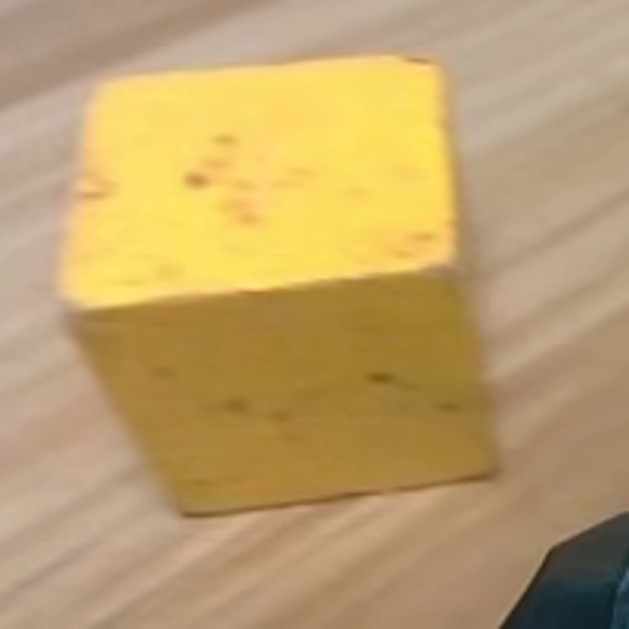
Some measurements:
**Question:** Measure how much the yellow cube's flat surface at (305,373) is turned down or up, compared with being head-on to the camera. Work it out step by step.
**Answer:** Normal (right, down, forward): [0.00, 0.71, -0.71]
Result: Down by 48 degrees.

